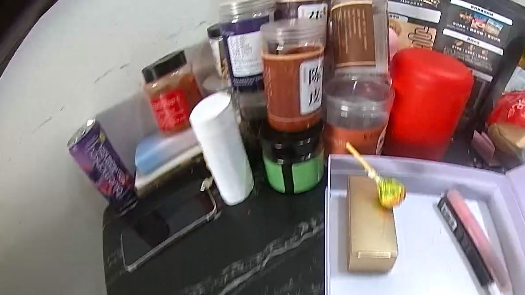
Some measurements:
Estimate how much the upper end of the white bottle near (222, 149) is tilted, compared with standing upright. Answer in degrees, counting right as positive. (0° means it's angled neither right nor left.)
1

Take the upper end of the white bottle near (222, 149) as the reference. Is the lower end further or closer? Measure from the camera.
Further.

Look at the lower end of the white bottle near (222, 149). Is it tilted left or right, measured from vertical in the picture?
Right.

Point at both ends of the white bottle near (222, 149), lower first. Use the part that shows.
(241, 201) and (206, 96)

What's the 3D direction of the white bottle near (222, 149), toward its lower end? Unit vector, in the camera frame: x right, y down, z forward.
(0.18, 0.78, 0.60)

